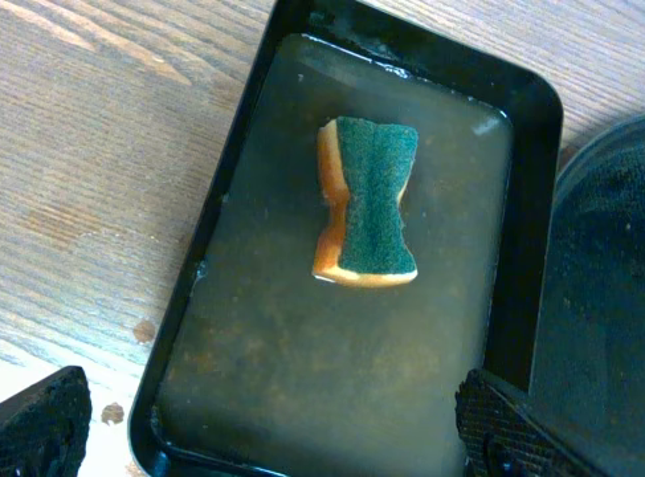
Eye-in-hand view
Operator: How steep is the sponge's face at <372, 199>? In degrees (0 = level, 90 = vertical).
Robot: 5 degrees.
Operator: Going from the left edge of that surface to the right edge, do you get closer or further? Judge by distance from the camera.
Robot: Further.
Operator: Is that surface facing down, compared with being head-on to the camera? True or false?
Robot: False.
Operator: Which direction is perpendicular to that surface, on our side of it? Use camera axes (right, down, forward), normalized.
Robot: [0.20, -0.19, -0.96]
